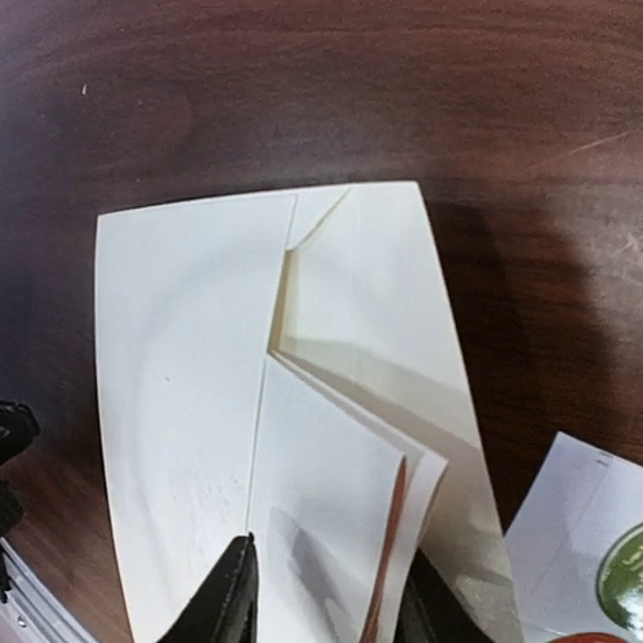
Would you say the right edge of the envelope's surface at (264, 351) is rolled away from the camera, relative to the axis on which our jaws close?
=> nope
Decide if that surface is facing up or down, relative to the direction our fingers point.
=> up
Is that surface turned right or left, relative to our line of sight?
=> left
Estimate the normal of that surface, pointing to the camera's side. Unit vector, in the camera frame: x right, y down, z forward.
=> (-0.53, 0.04, -0.85)
